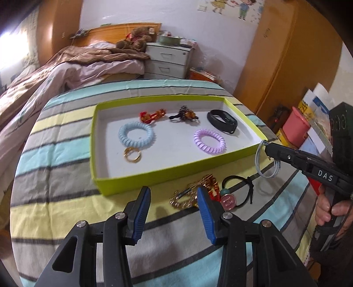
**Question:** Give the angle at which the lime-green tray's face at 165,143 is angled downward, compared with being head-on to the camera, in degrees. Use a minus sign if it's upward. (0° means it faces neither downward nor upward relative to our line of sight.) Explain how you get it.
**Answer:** Normal (right, down, forward): x=0.19, y=-0.69, z=-0.70
Result: -44

